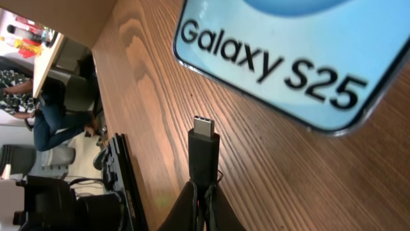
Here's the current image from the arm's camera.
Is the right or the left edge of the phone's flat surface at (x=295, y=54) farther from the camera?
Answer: the left edge
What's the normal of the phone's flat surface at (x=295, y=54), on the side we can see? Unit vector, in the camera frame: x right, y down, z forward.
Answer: [-0.59, 0.09, -0.80]
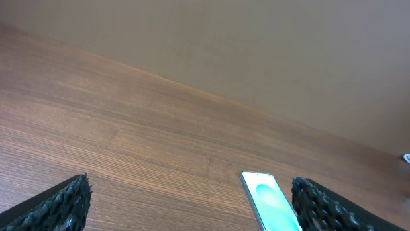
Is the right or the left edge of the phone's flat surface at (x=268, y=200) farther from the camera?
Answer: the right edge
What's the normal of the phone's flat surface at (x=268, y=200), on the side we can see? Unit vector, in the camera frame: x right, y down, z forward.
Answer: [0.31, -0.81, -0.50]
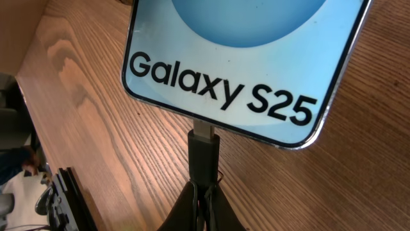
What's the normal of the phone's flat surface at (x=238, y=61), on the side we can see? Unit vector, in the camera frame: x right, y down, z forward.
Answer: [-0.29, 0.14, -0.94]
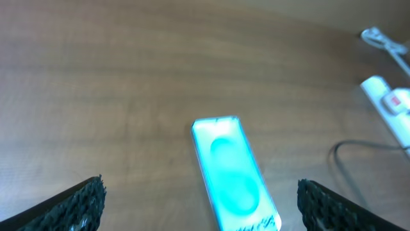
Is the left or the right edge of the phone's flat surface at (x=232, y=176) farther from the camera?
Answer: the right edge
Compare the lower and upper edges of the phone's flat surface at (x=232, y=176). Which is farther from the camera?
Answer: the upper edge
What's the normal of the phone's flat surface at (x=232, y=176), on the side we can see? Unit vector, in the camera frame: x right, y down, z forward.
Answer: [0.31, -0.51, -0.80]
